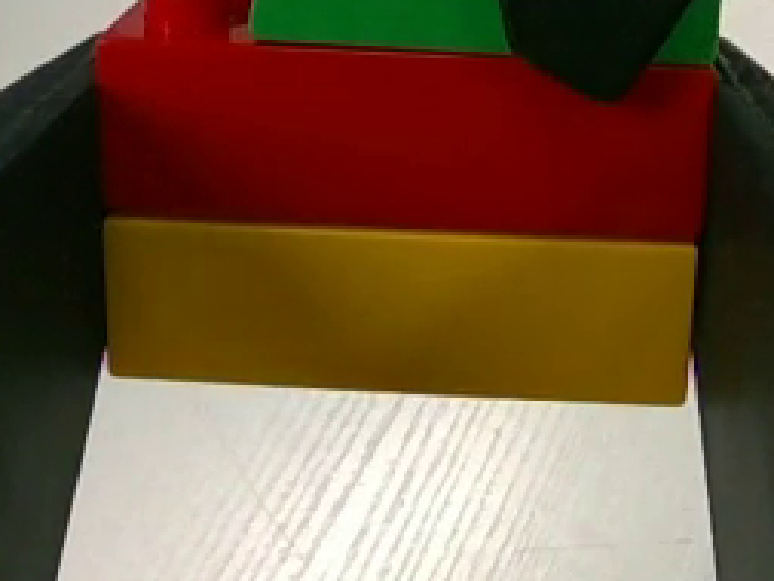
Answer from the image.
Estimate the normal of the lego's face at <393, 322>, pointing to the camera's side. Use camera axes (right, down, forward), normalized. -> (-0.11, 0.45, -0.88)
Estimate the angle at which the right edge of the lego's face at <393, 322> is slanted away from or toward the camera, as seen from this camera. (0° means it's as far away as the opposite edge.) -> 7° toward the camera
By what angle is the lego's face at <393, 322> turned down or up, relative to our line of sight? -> 29° down
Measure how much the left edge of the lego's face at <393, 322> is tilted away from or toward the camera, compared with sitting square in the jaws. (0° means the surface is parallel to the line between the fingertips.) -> 4° away from the camera
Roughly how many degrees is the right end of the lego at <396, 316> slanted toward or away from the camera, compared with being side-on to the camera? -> 6° toward the camera
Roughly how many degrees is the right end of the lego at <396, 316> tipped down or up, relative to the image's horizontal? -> 3° down
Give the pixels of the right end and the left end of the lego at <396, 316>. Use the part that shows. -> <696, 330> and <95, 300>
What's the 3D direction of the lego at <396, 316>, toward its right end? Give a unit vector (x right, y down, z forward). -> (0.99, 0.05, -0.11)
